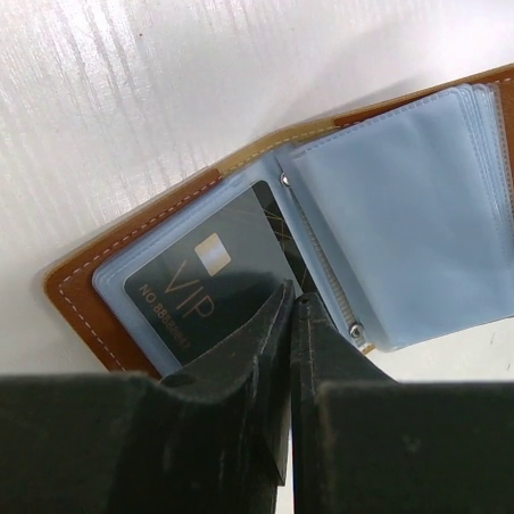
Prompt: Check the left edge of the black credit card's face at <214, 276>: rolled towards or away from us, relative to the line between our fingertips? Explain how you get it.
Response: Normal (right, down, forward): (0.52, 0.18, -0.84)
Line between the fingertips: (0.99, 0.00, -0.13)
Result: Towards us

